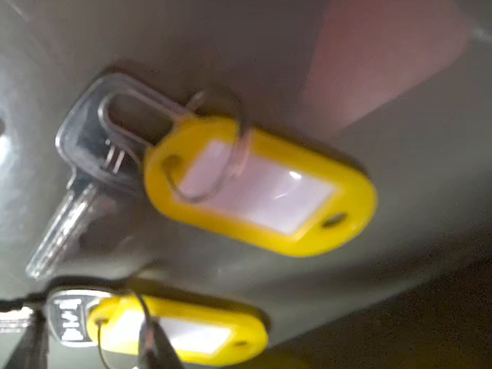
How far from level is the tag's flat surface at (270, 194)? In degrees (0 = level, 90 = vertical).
3°.

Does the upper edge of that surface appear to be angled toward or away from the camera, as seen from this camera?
Toward.

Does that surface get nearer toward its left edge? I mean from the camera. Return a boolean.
True

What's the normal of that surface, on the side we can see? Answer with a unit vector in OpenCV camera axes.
x=0.33, y=0.59, z=-0.73

